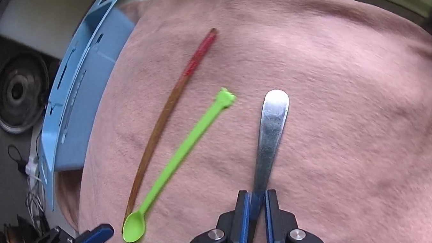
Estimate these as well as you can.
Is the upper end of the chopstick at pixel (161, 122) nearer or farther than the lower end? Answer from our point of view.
nearer
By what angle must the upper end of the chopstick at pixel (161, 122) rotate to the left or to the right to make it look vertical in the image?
turn it 25° to the left
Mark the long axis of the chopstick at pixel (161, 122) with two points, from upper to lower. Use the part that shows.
(216, 28) and (125, 223)
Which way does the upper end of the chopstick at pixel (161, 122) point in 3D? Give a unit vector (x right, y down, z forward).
(0.48, -0.88, -0.07)
